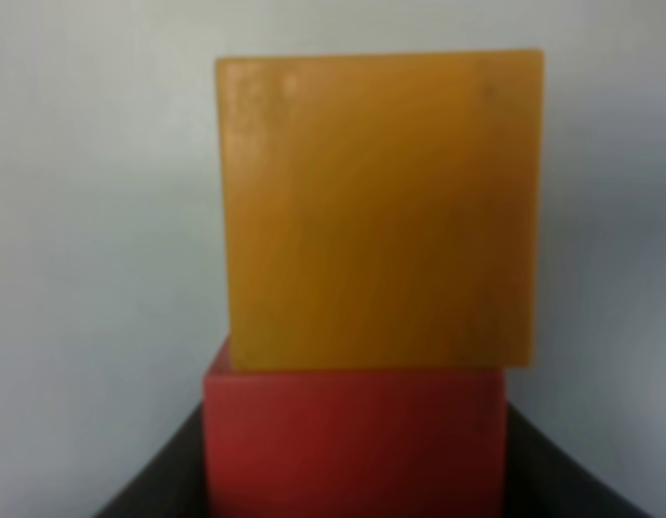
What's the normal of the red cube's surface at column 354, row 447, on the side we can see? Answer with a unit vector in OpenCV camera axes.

x=0.00, y=0.24, z=-0.97

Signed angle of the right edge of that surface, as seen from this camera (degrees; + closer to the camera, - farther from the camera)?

-2

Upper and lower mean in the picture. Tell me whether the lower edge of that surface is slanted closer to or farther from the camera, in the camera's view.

Farther

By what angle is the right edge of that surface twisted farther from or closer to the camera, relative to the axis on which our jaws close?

Closer by 3°

